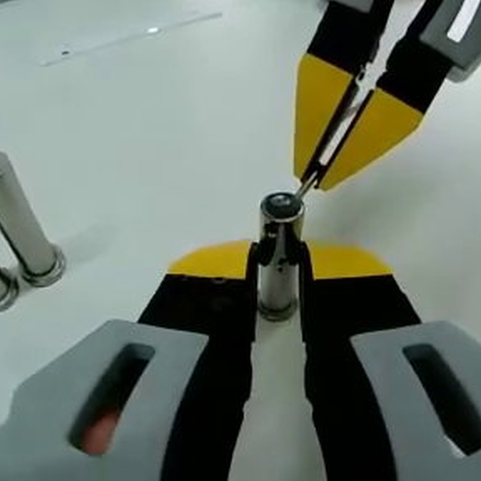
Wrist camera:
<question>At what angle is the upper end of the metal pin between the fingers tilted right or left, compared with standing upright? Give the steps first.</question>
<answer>Ends: upper column 281, row 193; lower column 276, row 319
Axis, lower to upper (right, down, forward): (-0.04, -0.70, -0.72)
Up: (-0.02, -0.62, -0.78)
Result: 2° left</answer>
